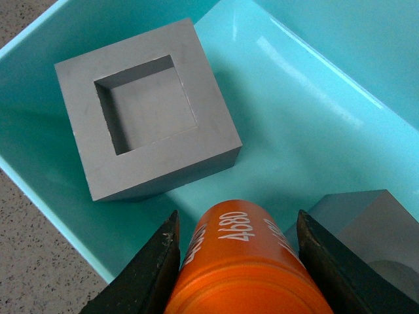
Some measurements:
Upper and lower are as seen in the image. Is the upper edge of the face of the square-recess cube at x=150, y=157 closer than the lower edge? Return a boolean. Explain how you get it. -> Normal (right, down, forward): x=0.00, y=-0.20, z=-0.98
Result: False
